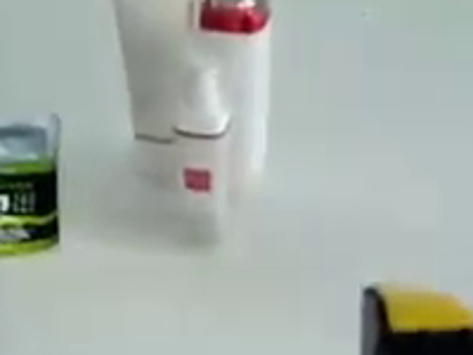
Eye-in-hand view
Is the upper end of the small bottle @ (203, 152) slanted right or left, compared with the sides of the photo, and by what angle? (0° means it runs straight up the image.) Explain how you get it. Ends: upper (201, 62); lower (203, 242)
Result: 1 degree left
